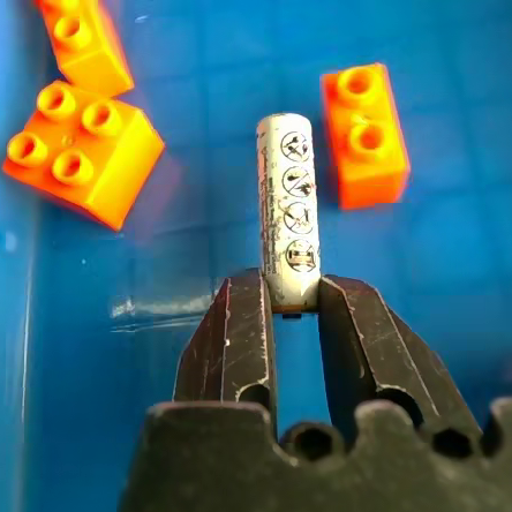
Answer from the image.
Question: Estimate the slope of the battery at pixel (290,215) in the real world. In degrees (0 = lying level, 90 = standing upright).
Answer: 1°

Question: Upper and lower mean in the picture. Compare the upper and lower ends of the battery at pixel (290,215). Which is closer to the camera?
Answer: the lower end

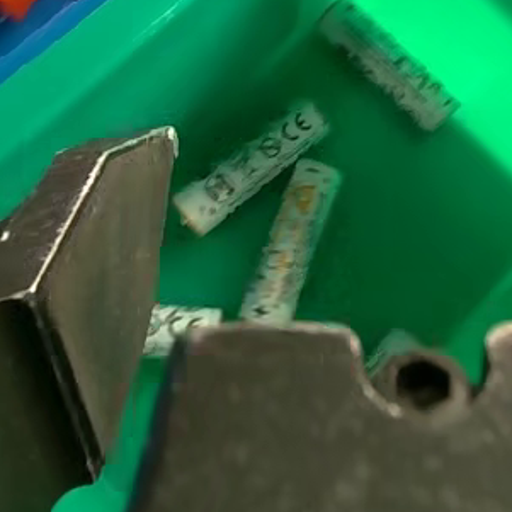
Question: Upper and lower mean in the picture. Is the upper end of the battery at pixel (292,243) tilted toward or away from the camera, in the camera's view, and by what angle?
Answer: 7° away from the camera

